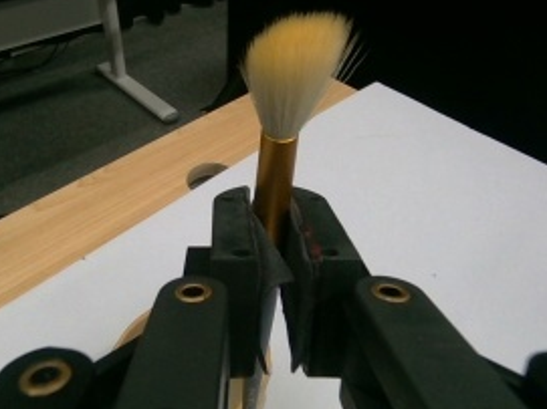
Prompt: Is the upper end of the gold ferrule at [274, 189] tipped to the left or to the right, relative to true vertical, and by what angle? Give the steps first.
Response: Ends: upper [279, 135]; lower [270, 244]
Axis, lower to upper (right, down, forward): x=0.07, y=-0.88, z=-0.46
Up: x=0.11, y=-0.69, z=-0.72
Result: 4° to the left

